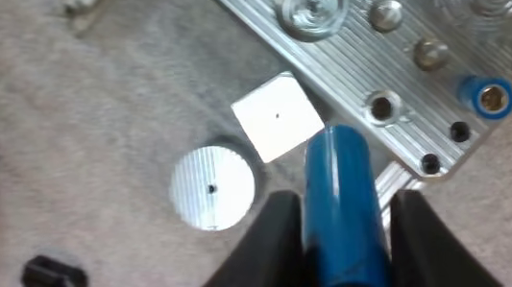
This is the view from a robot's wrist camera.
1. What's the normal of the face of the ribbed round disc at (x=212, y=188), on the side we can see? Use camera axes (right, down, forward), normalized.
[-0.22, 0.11, -0.97]
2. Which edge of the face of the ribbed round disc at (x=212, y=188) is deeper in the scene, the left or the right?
Left.
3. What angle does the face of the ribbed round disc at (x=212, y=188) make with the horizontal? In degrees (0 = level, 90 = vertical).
1°.
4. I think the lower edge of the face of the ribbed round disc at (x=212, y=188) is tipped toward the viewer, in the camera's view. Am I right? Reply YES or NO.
NO
